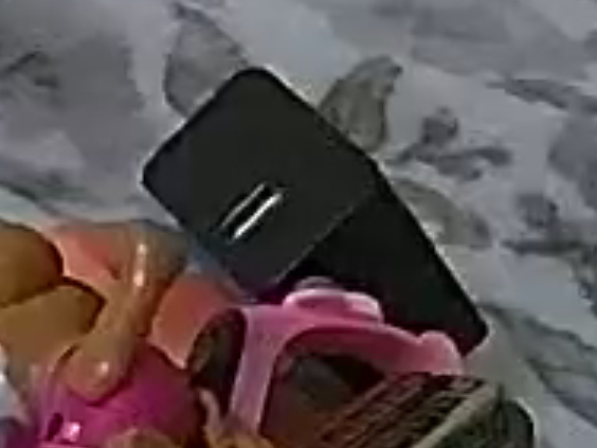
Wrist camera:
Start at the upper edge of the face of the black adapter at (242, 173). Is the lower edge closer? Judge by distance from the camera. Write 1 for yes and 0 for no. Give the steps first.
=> Normal (right, down, forward): [-0.48, -0.51, -0.72]
Result: 1
